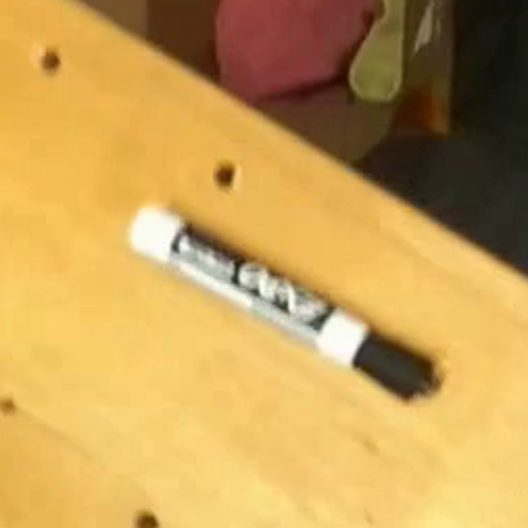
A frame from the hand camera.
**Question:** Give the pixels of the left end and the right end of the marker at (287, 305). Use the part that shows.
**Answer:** (132, 220) and (435, 387)

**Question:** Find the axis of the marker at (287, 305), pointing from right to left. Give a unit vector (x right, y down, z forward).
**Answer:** [-0.83, -0.45, 0.34]

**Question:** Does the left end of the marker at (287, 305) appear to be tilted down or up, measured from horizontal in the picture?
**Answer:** Up

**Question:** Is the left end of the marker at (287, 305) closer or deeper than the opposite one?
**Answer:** Deeper

